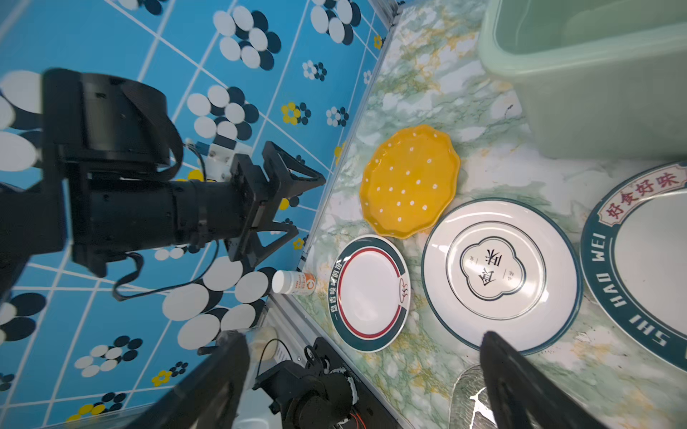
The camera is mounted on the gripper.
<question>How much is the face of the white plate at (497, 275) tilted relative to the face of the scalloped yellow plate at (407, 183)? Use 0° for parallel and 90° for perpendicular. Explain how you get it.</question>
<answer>Normal (right, down, forward): (-0.72, -0.21, -0.66)
Other normal: (-0.69, -0.26, -0.68)
Result: 3°</answer>
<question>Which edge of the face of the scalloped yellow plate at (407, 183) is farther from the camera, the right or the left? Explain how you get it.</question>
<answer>Normal (right, down, forward): (-0.69, -0.26, -0.68)
Result: Left</answer>
